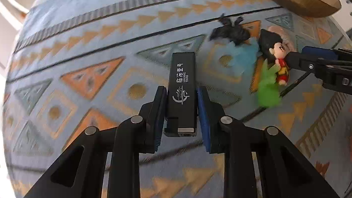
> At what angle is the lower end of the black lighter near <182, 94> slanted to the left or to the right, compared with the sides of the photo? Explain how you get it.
Ends: lower <179, 137>; upper <185, 51>
Result: 4° left.
